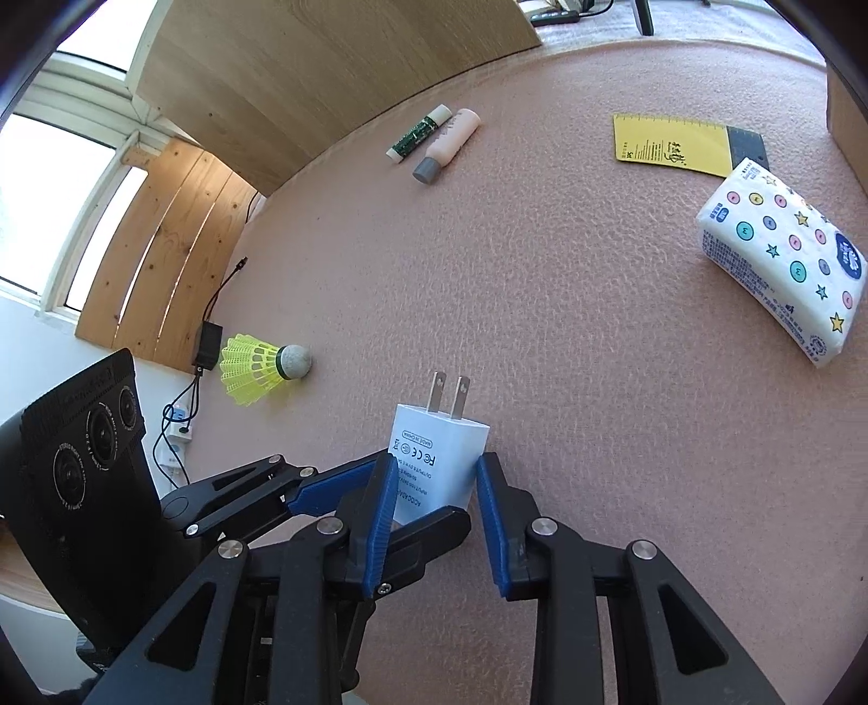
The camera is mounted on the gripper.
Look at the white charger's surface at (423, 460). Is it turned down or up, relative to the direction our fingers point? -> up
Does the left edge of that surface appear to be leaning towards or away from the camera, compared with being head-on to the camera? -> away
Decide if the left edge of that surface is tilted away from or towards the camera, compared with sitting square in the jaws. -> away
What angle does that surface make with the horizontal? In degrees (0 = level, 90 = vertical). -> 9 degrees
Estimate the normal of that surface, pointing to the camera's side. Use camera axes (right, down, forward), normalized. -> (-0.63, -0.14, -0.76)
